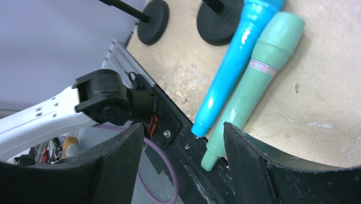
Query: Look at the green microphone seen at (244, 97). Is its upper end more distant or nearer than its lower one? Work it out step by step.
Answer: Ends: upper (295, 14); lower (201, 167)
Axis, lower to upper (right, down, forward): (0.41, -0.85, -0.33)
Result: nearer
